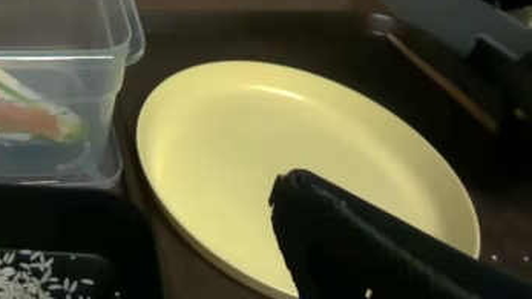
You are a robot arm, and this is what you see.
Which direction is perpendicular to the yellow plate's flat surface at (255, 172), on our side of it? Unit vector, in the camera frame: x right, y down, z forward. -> [0.29, -0.69, -0.67]
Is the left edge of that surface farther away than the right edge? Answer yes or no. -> No.
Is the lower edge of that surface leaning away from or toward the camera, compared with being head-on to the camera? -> Toward the camera.
